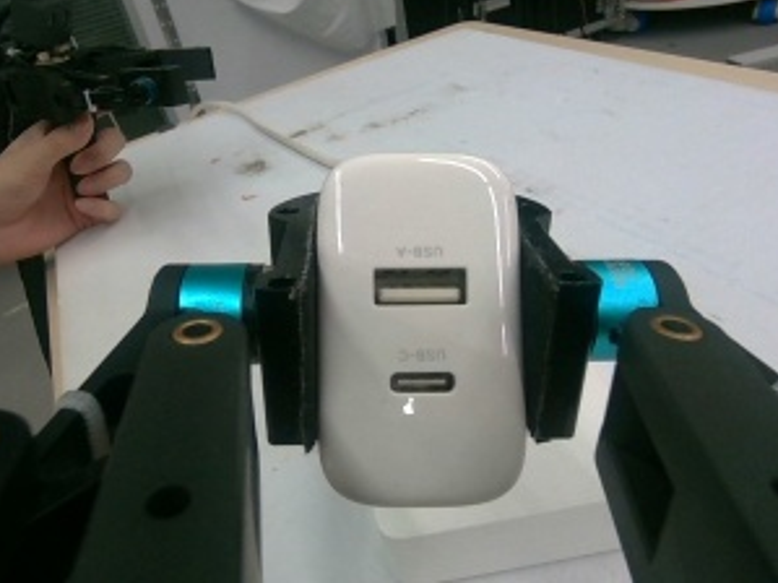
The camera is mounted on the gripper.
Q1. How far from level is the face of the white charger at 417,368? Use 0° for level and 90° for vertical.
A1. 53 deg

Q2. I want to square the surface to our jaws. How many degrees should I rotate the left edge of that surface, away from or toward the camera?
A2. turn it 4 deg toward the camera

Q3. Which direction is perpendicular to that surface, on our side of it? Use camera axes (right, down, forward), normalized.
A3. [-0.01, 0.02, -1.00]

